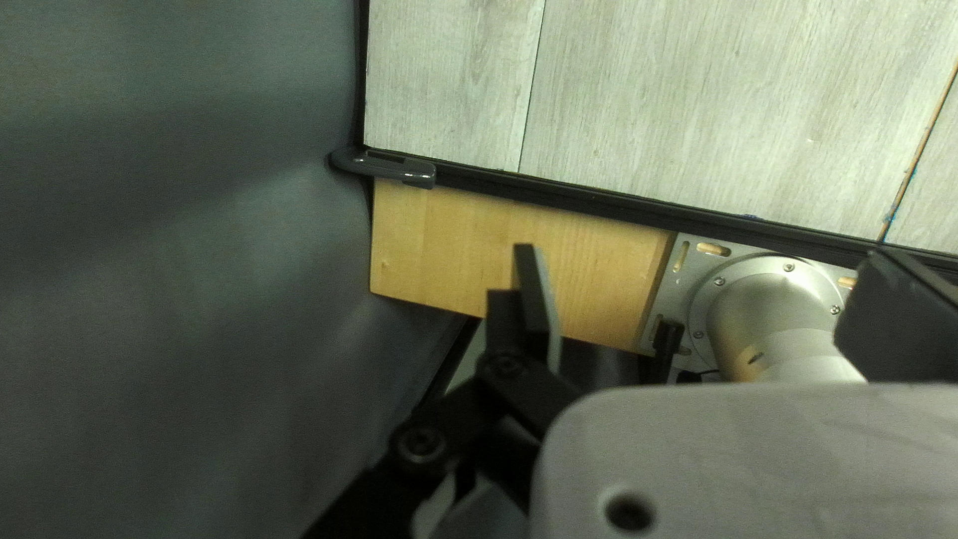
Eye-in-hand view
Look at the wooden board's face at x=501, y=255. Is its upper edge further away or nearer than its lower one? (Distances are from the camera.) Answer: Nearer.
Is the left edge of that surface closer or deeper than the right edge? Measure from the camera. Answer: Deeper.
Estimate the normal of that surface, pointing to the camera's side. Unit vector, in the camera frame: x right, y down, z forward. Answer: x=-0.26, y=0.36, z=-0.89
